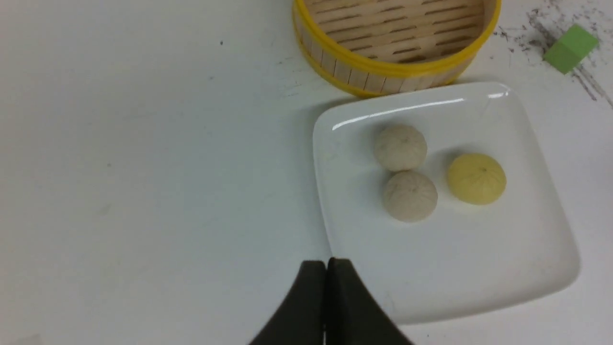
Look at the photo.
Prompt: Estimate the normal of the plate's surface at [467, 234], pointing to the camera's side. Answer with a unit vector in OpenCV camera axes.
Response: (0.01, -0.27, -0.96)

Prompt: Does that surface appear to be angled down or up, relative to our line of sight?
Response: Up

